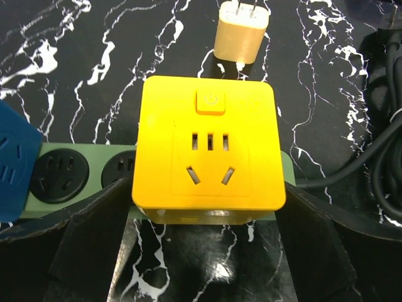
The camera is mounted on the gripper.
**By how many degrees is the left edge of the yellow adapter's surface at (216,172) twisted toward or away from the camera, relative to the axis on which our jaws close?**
toward by 4°

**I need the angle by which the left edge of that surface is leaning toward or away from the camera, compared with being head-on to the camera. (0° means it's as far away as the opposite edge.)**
toward by 7°

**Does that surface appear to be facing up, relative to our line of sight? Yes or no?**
yes

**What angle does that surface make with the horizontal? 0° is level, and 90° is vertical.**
5°

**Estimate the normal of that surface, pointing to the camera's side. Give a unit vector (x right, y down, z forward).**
(0.06, -0.32, -0.95)

